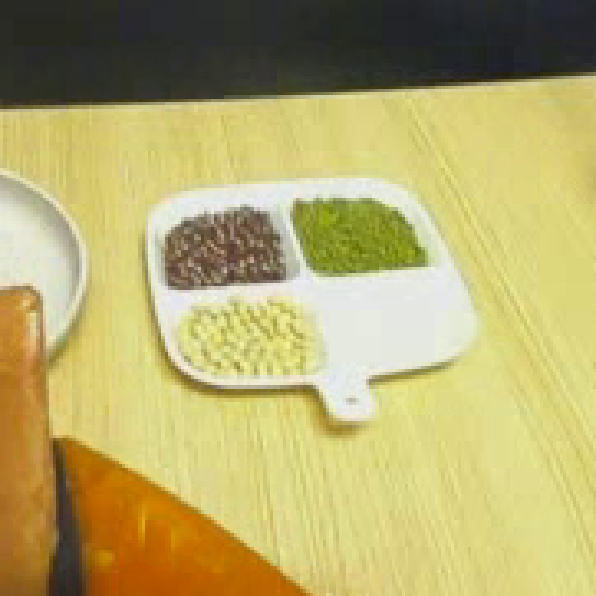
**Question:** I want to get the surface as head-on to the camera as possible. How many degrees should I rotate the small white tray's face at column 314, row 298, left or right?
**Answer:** turn it 9 deg left

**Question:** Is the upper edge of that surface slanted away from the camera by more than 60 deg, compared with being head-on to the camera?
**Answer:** no

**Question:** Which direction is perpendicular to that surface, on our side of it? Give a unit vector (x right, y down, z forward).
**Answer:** [0.10, -0.68, -0.72]

